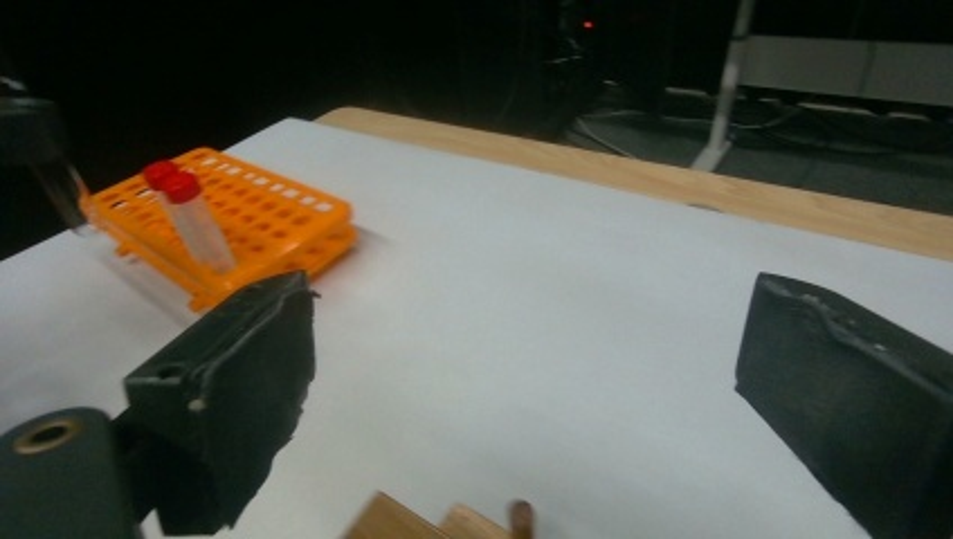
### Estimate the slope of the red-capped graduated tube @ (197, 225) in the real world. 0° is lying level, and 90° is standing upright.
80 deg.

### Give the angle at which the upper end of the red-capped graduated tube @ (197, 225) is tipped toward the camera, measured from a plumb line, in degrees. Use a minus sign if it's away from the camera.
10

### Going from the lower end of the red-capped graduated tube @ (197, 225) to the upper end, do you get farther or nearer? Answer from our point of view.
Nearer.

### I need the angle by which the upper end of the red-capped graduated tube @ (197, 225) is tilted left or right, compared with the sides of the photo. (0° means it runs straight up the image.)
27 deg left.

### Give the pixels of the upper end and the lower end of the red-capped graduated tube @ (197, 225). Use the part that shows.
(171, 174) and (222, 273)

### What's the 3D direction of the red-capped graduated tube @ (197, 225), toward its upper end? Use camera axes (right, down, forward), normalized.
x=0.03, y=-0.68, z=-0.73

